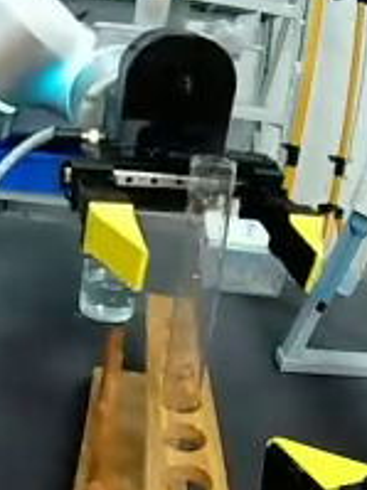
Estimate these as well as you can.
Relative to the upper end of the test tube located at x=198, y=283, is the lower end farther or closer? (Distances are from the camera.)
Farther.
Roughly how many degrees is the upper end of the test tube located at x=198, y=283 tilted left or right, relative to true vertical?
Left by 2 degrees.
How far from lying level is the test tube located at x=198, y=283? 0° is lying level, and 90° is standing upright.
88 degrees.
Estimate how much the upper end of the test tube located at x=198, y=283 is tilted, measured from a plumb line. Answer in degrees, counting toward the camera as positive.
-1
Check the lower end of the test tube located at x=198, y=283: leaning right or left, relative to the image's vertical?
Left.
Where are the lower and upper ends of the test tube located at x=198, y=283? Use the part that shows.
x=177, y=410 and x=214, y=155
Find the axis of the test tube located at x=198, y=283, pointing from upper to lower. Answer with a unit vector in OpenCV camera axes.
(-0.12, 0.95, 0.28)
